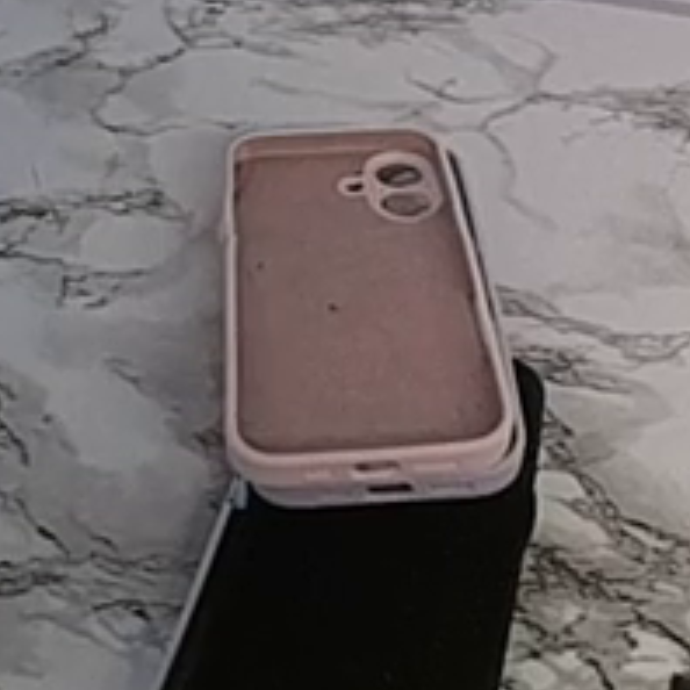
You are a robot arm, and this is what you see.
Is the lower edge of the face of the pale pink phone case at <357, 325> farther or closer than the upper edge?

closer

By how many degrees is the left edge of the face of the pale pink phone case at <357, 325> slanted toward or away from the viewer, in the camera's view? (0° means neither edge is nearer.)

2° toward the viewer

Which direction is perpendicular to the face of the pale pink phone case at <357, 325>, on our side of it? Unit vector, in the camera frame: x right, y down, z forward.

[0.02, -0.70, -0.72]

